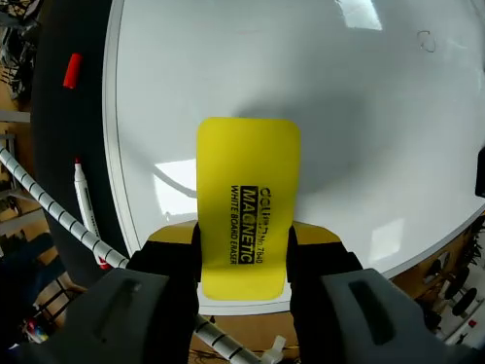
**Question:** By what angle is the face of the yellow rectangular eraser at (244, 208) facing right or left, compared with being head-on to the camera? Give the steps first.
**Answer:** Normal (right, down, forward): [0.02, 0.24, -0.97]
Result: right by 2°

